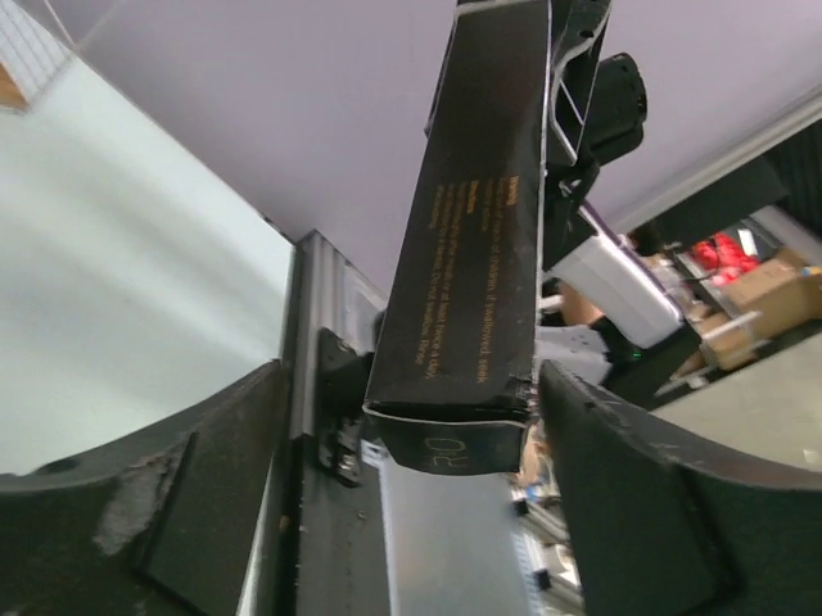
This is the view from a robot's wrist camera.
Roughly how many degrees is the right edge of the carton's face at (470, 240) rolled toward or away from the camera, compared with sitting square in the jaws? Toward by 10°
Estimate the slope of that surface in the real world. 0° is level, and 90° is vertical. 67°
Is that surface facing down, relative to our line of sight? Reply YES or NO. NO
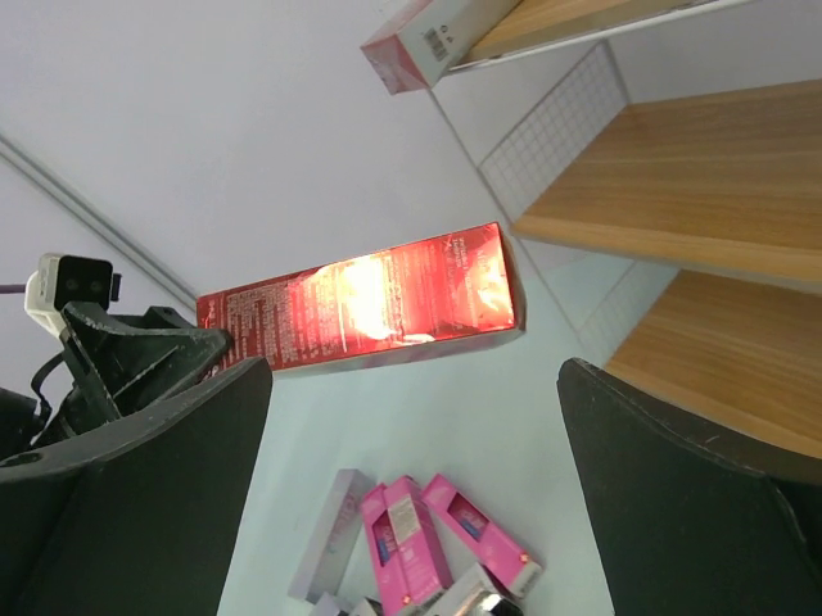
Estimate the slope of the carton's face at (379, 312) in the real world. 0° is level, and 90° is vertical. 39°
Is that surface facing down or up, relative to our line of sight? Up
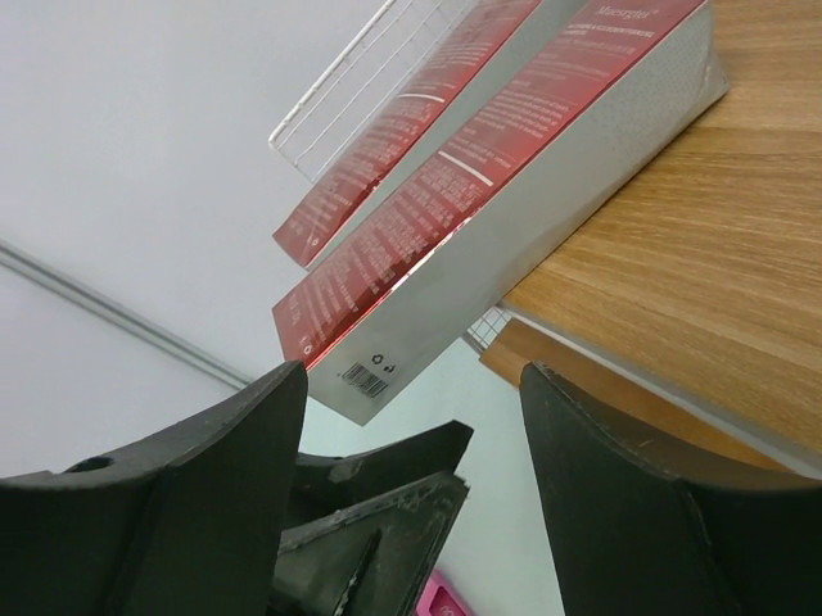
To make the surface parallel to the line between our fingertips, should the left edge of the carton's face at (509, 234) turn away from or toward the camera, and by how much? Turn it away from the camera by 21°
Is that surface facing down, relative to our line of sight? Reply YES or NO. YES
